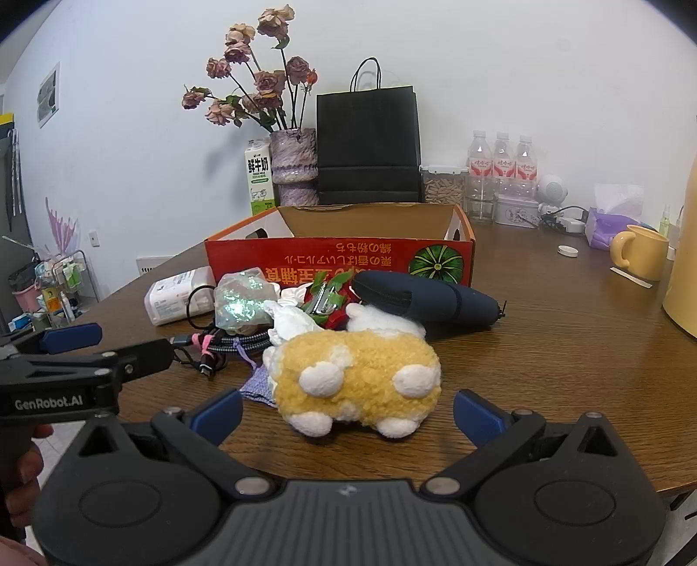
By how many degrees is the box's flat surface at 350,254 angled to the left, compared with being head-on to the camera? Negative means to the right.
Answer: 13
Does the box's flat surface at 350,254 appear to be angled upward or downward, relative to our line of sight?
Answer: downward
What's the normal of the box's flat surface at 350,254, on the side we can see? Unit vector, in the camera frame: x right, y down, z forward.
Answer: [-0.21, 0.43, -0.88]
